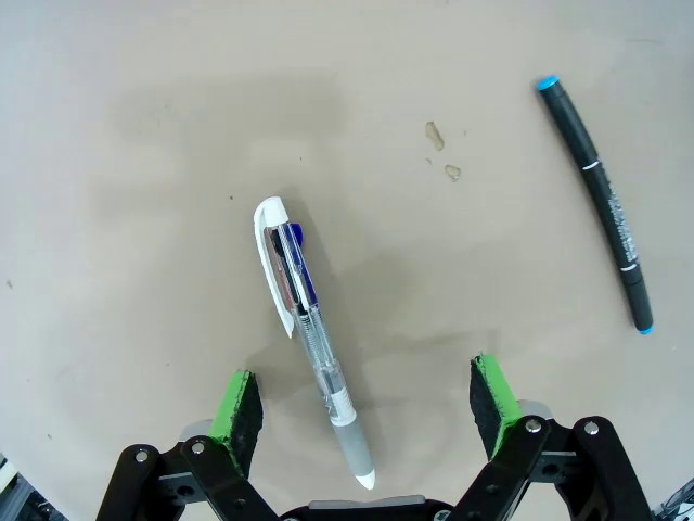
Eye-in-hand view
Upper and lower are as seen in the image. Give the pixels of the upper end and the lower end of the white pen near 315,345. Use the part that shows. 262,200 and 373,487
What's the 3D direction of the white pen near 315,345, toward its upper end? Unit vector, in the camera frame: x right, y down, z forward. (-0.29, -0.91, -0.30)
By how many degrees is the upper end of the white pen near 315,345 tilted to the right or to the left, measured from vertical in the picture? left by 21 deg
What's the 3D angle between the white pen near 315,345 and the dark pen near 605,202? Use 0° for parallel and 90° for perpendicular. 20 deg
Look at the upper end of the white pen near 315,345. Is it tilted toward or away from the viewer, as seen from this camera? toward
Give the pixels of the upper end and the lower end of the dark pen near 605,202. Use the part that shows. 545,78 and 646,334
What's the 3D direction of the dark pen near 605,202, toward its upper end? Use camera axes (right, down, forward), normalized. (-0.60, -0.75, -0.28)
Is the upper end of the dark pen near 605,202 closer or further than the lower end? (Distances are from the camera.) closer
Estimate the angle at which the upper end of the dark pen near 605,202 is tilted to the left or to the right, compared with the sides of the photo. left by 22 deg
